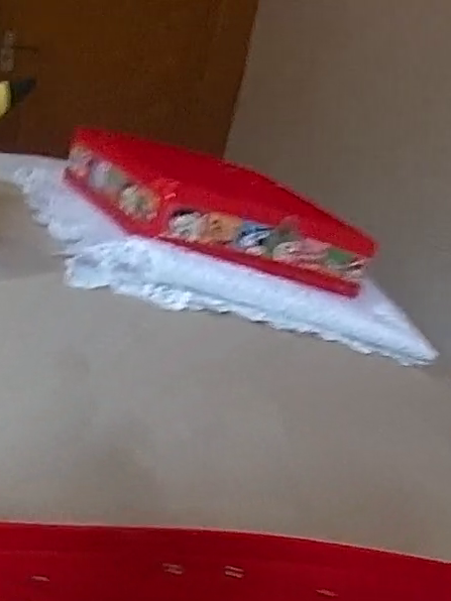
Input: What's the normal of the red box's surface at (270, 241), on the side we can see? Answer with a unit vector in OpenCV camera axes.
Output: [0.49, 0.40, -0.77]
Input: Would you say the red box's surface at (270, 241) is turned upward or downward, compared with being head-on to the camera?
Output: down
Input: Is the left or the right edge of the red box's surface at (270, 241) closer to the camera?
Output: left
